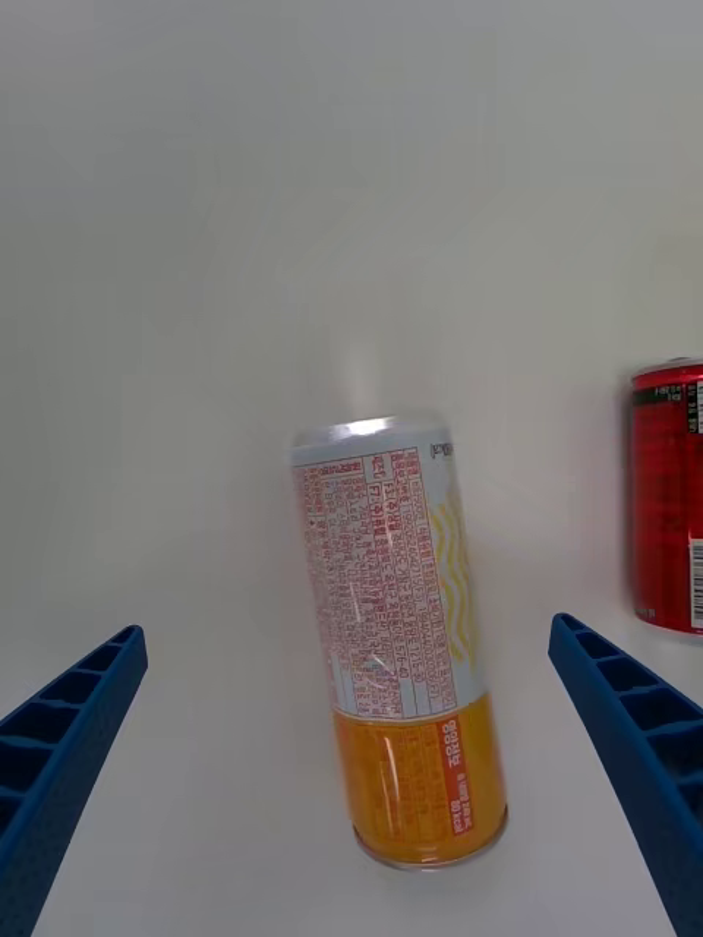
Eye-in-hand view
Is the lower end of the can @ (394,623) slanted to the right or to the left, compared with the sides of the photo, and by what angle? To the right by 10°
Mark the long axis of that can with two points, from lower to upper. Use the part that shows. (435,867) and (360,421)
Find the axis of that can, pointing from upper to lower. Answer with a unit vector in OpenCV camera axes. x=0.17, y=0.99, z=0.02
